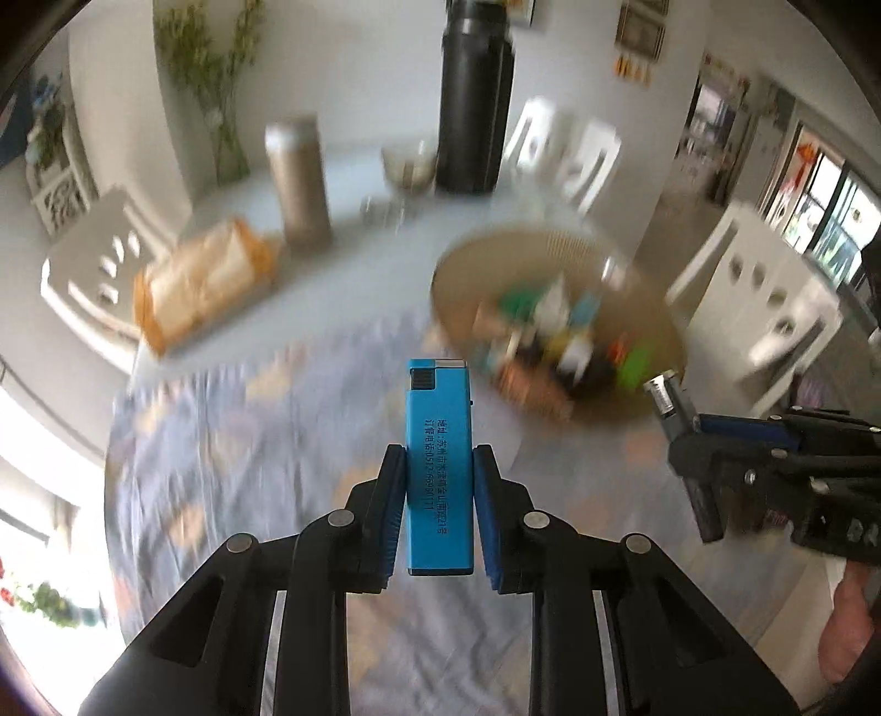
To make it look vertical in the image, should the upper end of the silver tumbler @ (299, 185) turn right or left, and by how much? turn it 8° right
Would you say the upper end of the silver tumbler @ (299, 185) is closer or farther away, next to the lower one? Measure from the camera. closer
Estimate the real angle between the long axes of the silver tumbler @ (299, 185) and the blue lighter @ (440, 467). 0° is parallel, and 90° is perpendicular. 79°
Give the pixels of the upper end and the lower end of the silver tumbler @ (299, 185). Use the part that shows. (291, 118) and (309, 253)
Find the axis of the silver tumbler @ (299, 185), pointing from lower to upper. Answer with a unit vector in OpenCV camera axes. [0.09, -0.62, -0.78]
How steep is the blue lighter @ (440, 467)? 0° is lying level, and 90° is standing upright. 11°
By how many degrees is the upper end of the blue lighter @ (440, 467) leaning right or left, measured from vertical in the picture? 2° left
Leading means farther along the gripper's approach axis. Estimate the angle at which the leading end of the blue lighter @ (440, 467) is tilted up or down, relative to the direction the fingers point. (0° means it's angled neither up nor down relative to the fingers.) 49° up
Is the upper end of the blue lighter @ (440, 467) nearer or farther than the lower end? farther
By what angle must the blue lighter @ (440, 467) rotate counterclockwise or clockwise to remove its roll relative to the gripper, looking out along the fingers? turn it 2° clockwise
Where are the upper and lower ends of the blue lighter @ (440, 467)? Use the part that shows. (437, 358) and (443, 576)
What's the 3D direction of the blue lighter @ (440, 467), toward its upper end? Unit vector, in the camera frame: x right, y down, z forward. [-0.03, -0.89, 0.45]
